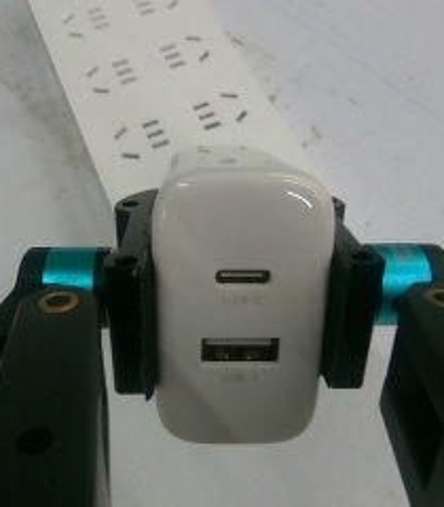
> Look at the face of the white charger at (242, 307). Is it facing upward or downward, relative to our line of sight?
down
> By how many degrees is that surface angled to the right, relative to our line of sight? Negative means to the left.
5
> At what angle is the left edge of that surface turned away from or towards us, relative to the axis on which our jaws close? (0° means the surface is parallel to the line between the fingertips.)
2° away
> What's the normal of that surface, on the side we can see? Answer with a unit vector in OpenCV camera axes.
[0.05, 0.26, -0.96]
